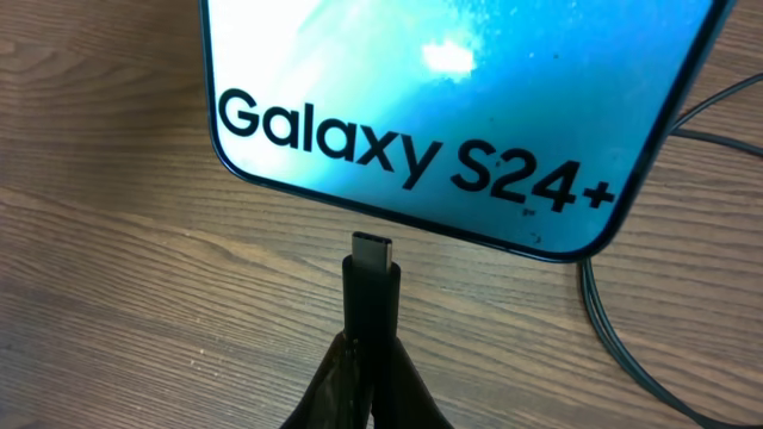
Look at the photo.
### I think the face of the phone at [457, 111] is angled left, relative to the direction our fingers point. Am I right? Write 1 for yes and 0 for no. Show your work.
Normal (right, down, forward): x=-0.22, y=0.40, z=-0.89
Fingers: x=0.00, y=-0.42, z=0.91
Result: 1

